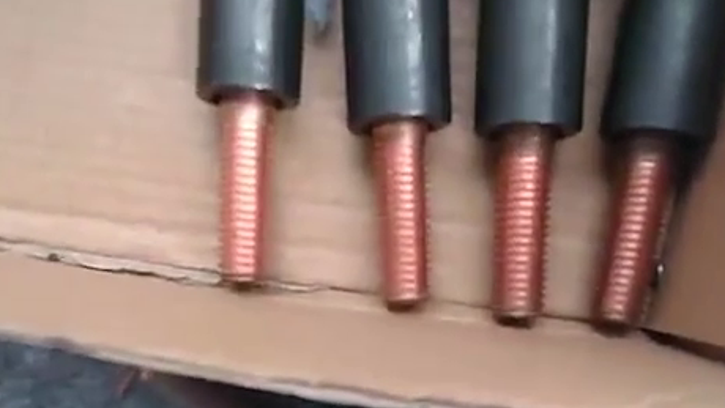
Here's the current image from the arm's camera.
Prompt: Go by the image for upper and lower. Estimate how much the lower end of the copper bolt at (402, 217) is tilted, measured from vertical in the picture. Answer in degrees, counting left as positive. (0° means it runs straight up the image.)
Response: -3

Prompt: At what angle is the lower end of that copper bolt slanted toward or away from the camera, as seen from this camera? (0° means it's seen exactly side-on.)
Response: 0 degrees

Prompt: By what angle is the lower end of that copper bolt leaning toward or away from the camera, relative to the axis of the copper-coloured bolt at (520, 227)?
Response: 0 degrees

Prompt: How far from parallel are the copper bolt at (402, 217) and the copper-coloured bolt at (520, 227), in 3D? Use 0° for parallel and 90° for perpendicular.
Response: 3 degrees

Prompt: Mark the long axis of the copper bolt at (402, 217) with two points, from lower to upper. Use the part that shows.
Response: (407, 309) and (398, 120)

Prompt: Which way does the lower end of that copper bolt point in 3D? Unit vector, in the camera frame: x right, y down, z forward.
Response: [0.06, 1.00, -0.02]

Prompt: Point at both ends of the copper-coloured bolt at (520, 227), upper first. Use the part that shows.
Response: (525, 125) and (516, 324)

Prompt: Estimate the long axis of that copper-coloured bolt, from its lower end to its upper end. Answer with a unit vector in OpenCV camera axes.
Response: [0.00, -1.00, 0.01]

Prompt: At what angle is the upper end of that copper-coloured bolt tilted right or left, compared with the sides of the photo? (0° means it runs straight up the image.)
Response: right by 2 degrees

